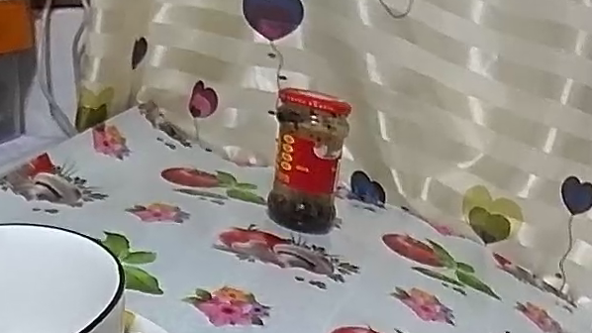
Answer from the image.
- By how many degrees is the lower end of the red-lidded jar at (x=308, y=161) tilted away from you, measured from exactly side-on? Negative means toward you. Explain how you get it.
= Ends: lower (x=299, y=231); upper (x=314, y=92)
Axis, upper to lower (right, down, forward): x=-0.16, y=0.96, z=0.24
Result: 13
